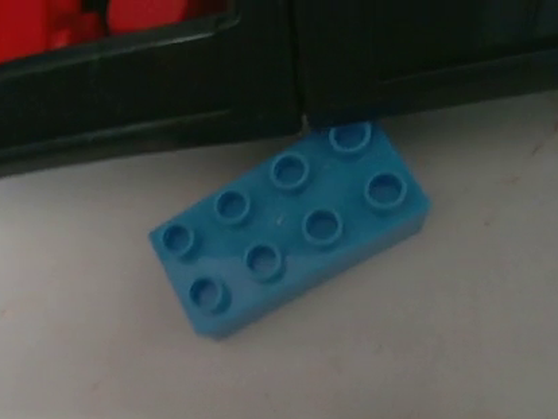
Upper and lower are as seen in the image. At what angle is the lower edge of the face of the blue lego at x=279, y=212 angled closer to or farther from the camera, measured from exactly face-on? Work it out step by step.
Normal (right, down, forward): [-0.12, -0.27, -0.96]
Result: closer by 15°
